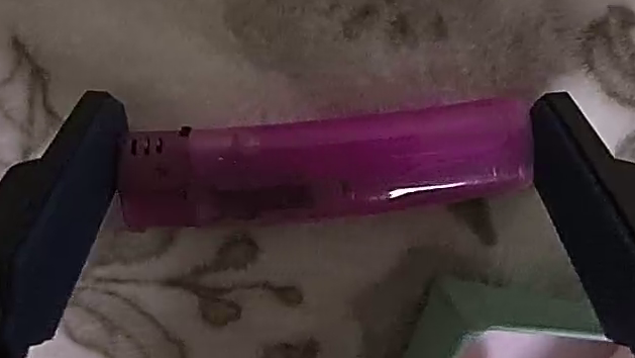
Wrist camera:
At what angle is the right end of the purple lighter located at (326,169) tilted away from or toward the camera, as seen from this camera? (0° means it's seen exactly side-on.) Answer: 0 degrees
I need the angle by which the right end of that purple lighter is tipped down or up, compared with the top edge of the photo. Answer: up by 6 degrees
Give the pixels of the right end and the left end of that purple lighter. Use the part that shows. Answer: (533,138) and (118,182)
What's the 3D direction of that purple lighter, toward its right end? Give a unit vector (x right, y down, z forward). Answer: (0.99, -0.11, -0.01)
